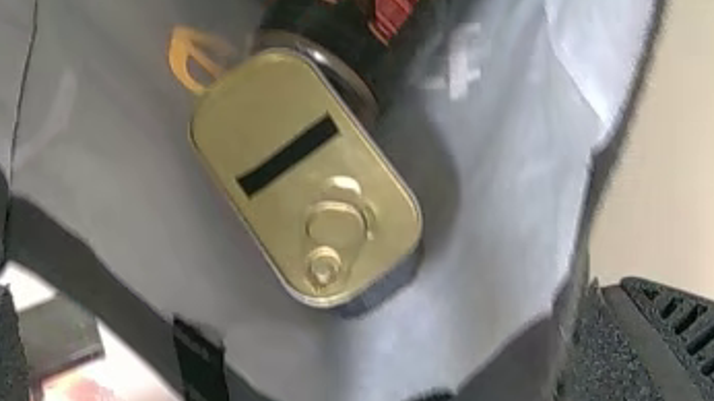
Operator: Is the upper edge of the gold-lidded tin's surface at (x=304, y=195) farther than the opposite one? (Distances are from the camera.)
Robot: Yes
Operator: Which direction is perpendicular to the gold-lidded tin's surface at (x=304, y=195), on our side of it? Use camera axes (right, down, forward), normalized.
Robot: [-0.12, -0.32, -0.94]
